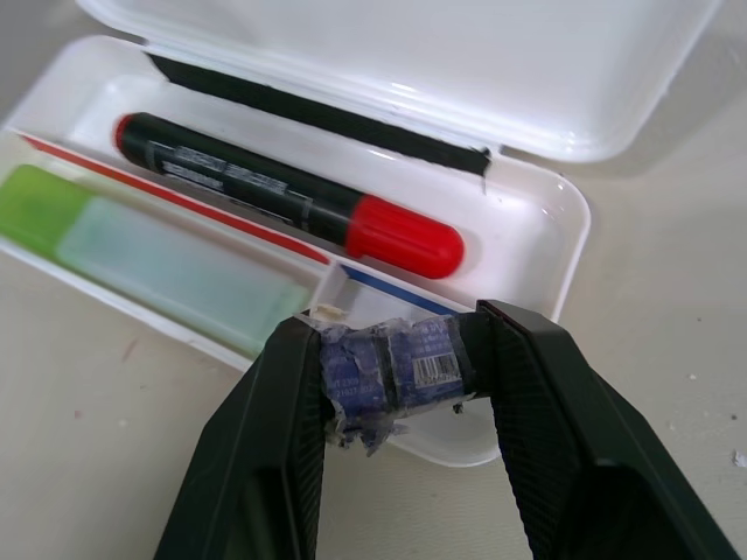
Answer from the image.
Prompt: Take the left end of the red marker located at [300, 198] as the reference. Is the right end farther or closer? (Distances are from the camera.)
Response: closer

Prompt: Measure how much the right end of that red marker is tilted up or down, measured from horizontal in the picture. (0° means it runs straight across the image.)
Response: down by 22 degrees

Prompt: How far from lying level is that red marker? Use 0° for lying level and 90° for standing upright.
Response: 0 degrees

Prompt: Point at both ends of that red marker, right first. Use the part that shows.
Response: [462, 262] and [114, 125]

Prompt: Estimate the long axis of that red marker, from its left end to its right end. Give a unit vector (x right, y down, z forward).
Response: [0.91, 0.38, -0.19]

